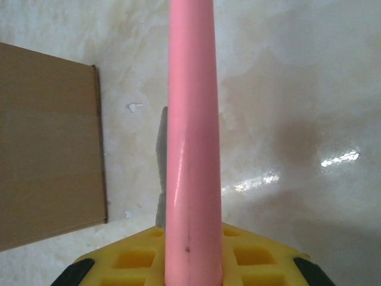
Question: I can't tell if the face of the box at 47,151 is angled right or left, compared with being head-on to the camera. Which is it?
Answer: right

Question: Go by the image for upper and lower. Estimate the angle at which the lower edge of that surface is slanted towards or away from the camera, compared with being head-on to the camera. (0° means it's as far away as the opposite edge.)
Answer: towards by 6°

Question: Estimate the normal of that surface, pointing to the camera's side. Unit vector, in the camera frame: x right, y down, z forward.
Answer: x=0.77, y=-0.13, z=-0.63

